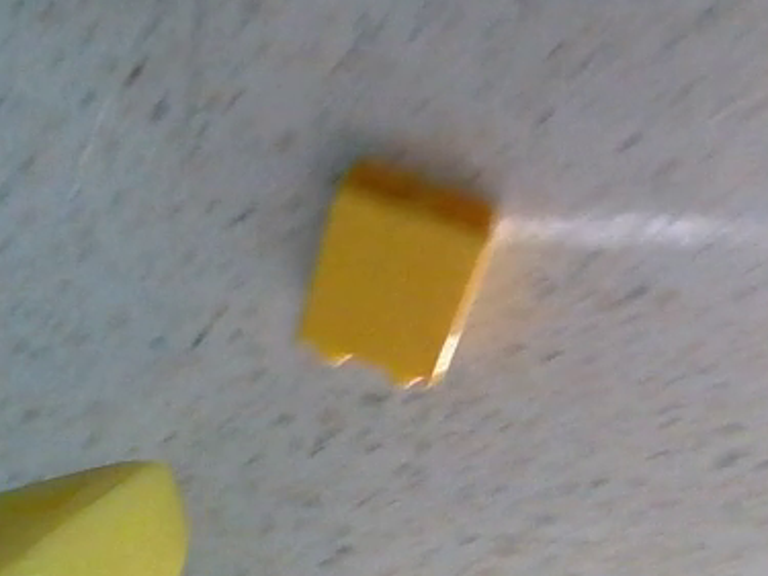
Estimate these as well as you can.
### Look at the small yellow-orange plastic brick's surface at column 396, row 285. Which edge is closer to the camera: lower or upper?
the upper edge

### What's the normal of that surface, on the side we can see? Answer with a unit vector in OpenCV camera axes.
x=-0.22, y=0.49, z=-0.84

